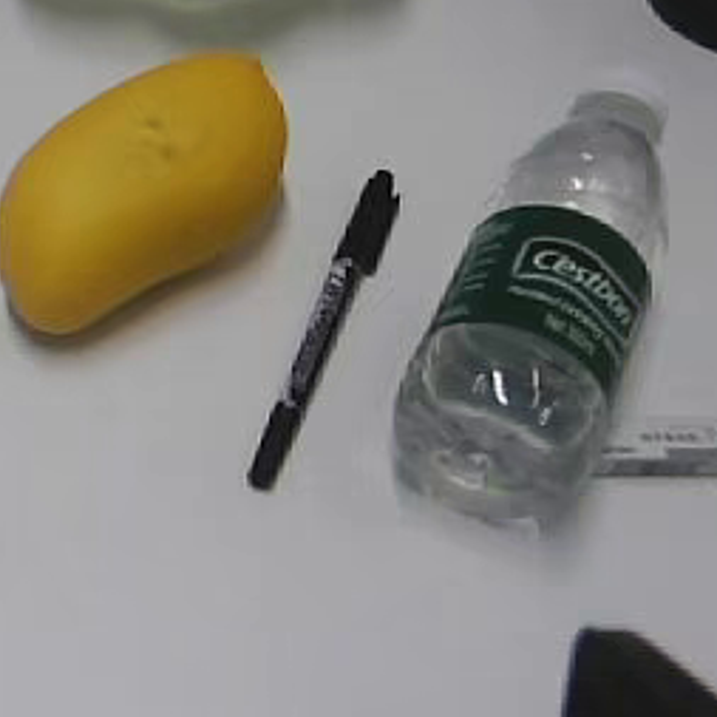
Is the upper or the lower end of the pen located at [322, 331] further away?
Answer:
the upper end
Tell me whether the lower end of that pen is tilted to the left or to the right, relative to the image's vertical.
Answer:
left
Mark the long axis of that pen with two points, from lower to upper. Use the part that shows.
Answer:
[254, 488] and [391, 173]
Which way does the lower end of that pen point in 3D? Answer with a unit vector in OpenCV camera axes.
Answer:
x=-0.29, y=0.72, z=-0.63
